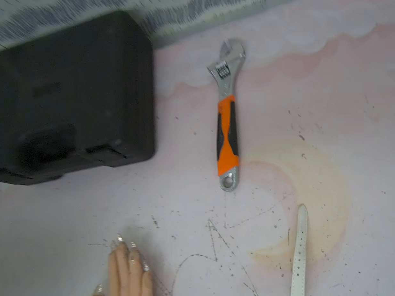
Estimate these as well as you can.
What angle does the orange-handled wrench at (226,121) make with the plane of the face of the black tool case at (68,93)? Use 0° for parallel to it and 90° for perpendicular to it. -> 1°.
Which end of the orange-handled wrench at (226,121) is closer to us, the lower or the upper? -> The lower end.
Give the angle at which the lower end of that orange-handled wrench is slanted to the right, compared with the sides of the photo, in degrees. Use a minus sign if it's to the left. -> 2
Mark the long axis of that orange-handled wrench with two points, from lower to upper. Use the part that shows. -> (229,191) and (224,38)
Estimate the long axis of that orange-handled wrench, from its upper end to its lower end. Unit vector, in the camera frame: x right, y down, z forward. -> x=-0.02, y=0.93, z=-0.37
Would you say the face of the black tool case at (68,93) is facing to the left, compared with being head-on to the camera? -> Yes.
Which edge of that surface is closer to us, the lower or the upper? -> The lower edge.
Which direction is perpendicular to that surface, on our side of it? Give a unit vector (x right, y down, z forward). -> x=-0.43, y=-0.32, z=-0.84
